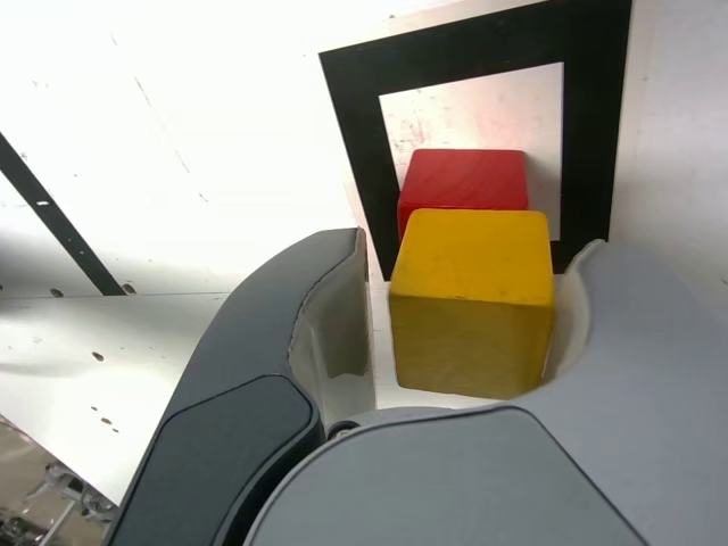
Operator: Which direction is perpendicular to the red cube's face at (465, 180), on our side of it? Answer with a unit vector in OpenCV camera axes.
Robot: x=-0.09, y=-0.75, z=-0.66
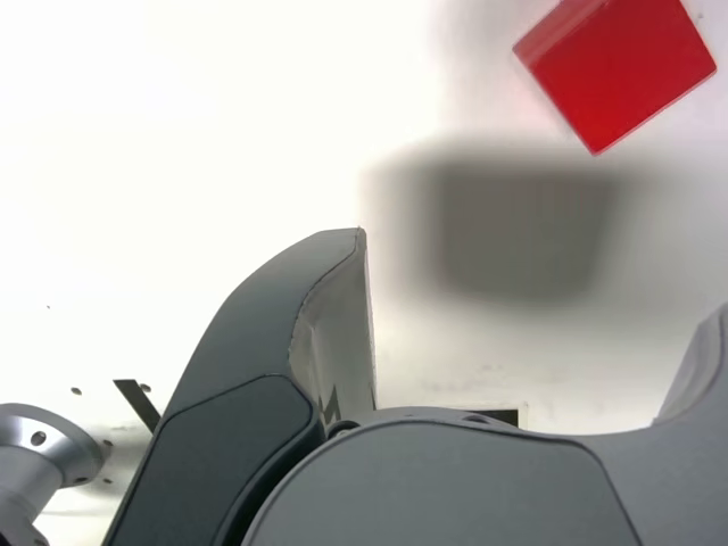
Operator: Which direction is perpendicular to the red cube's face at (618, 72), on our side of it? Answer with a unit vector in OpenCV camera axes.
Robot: x=-0.13, y=0.55, z=-0.83
